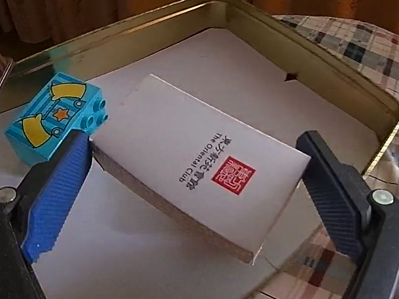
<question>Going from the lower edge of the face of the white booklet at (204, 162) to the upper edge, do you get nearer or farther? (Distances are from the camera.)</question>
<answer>farther</answer>
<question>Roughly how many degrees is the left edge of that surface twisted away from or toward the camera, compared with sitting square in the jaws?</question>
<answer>7 degrees away</answer>
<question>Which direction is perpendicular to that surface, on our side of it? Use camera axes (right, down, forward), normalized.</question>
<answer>[-0.09, -0.43, -0.90]</answer>
